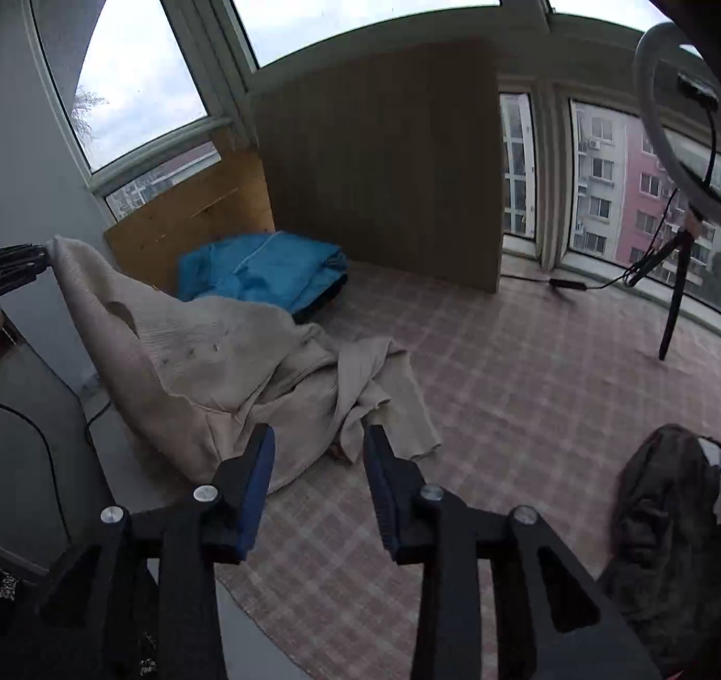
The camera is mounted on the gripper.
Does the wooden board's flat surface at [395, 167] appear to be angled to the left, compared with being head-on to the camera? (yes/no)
yes
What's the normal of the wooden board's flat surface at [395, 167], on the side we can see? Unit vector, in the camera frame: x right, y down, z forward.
[-0.61, 0.47, -0.63]
